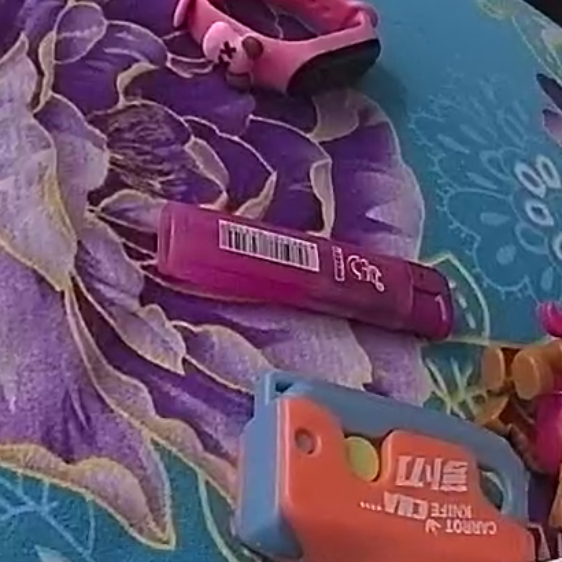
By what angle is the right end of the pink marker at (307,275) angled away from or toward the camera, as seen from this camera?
away by 25 deg
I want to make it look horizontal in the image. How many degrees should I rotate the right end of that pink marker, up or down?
turn it up by 14 deg
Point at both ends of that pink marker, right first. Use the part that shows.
(457,313) and (155,240)
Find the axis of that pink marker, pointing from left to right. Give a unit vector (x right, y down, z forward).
[0.90, 0.20, 0.39]
